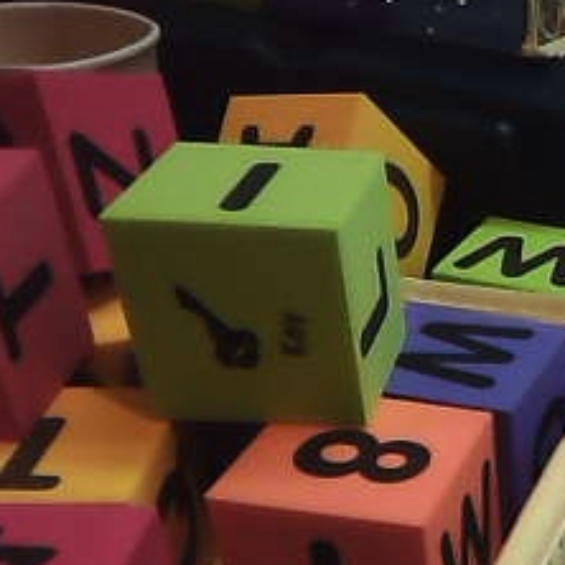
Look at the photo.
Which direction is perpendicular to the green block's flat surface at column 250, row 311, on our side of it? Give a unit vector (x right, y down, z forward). (-0.32, 0.44, -0.84)
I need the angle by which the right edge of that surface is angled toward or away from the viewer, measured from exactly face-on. 22° toward the viewer
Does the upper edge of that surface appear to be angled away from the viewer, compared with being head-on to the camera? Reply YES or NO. NO
